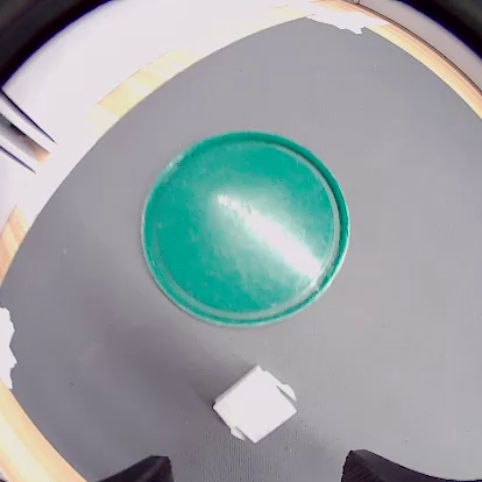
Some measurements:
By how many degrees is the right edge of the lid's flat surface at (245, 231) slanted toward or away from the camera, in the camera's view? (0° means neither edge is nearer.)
0 deg

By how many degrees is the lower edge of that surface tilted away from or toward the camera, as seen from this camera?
14 deg toward

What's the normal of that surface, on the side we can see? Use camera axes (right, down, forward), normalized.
x=-0.01, y=-0.21, z=-0.98

